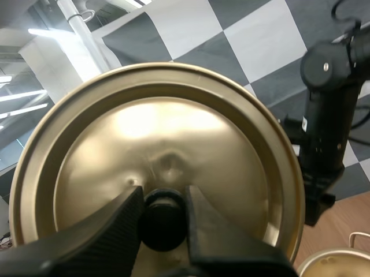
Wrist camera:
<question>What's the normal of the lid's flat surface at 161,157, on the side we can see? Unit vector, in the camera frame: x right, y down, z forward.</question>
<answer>(0.05, -0.06, -1.00)</answer>
